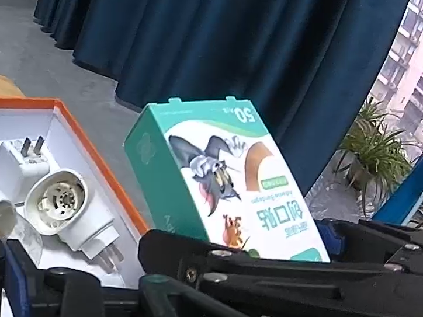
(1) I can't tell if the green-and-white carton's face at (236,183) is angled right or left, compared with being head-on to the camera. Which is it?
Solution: Right
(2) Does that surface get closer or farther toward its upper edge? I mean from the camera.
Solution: Farther
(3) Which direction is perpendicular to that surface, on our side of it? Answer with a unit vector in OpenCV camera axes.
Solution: [0.53, -0.55, -0.64]
